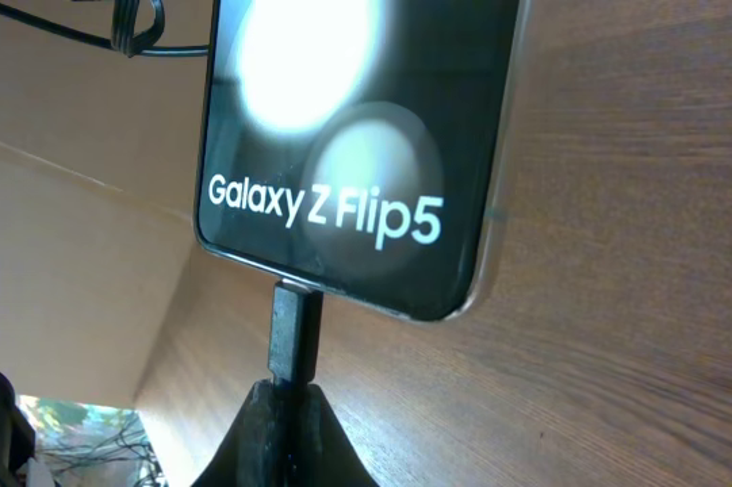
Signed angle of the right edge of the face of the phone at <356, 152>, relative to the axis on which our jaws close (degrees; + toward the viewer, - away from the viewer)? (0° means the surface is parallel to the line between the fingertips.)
38

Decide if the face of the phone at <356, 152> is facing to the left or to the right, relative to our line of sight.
To the left.

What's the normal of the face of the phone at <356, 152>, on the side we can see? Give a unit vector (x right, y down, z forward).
x=-0.49, y=0.02, z=-0.87

